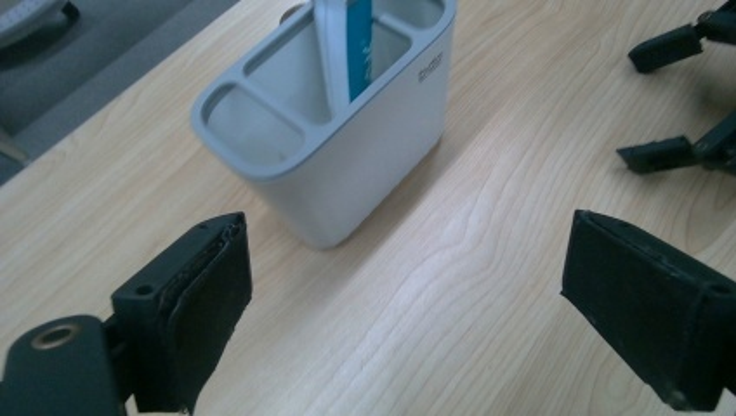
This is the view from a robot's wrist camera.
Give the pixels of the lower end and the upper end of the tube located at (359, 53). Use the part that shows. (358, 101) and (361, 0)
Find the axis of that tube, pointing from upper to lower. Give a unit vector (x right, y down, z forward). [-0.04, 0.71, 0.71]
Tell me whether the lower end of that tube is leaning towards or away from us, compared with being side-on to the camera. away from us
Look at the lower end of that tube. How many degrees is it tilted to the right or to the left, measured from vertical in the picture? 2 deg to the left
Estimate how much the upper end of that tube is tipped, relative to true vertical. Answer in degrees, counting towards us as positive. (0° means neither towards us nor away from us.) -18
